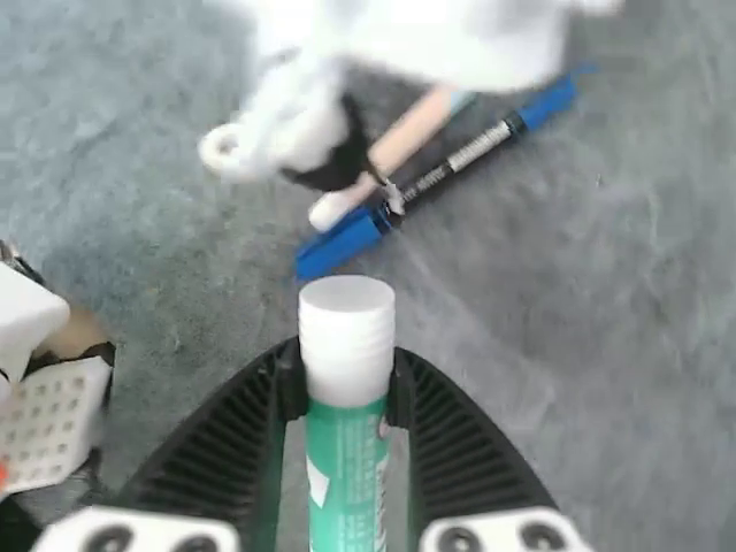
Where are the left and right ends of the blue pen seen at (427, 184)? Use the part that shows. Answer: (295, 273) and (576, 83)
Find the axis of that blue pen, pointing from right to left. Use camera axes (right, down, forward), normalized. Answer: [-0.83, 0.55, 0.13]
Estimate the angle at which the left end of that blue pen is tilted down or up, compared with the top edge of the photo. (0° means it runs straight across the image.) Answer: down by 34°
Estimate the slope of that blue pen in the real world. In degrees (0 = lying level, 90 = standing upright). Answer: 1°
